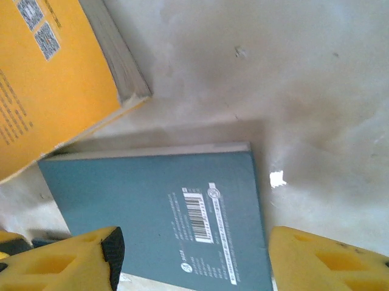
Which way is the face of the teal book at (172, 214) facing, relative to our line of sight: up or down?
Down
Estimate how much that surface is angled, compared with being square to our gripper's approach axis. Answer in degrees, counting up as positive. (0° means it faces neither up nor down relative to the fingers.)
0
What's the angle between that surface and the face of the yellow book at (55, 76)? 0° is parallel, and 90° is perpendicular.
4°
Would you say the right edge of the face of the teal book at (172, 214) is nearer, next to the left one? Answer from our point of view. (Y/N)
Y
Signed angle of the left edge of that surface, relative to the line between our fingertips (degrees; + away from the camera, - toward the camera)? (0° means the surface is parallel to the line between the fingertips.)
24
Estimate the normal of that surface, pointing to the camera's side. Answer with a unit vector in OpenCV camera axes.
[-0.40, 0.40, -0.83]
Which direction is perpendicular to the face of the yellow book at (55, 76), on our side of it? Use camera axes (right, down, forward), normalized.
[-0.43, 0.34, -0.84]
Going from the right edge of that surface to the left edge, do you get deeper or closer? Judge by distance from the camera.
Deeper
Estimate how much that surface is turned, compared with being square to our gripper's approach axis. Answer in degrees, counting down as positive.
-3
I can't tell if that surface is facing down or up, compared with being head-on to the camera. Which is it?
Down
